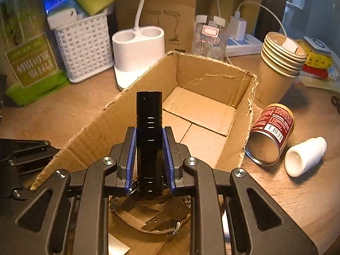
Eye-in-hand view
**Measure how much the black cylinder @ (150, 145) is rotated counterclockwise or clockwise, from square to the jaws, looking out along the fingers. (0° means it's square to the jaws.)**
counterclockwise by 1°

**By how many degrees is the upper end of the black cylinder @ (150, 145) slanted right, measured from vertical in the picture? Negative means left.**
-1

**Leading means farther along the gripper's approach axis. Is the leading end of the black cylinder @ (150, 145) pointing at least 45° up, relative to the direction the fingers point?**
yes

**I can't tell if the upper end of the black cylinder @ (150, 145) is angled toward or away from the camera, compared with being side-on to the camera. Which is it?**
toward

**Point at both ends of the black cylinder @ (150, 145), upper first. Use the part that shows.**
(148, 91) and (151, 197)

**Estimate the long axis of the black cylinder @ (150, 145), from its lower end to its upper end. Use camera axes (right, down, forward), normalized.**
[-0.02, -0.99, -0.13]

